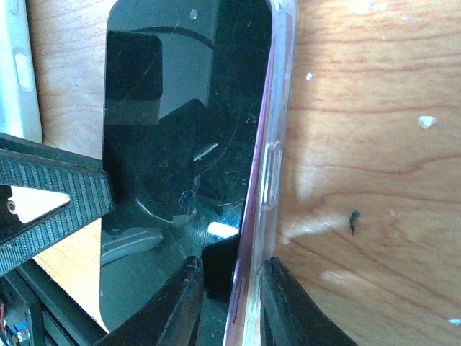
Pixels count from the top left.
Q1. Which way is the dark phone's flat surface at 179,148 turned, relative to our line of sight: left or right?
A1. Left

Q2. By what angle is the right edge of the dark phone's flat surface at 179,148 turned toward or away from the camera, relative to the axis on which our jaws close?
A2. 31° toward

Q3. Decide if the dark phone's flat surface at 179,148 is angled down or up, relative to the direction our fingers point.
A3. Up

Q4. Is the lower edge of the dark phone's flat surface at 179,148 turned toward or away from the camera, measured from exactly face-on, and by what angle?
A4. 7° away

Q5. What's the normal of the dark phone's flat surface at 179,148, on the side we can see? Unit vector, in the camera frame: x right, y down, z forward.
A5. [-0.53, 0.15, -0.84]

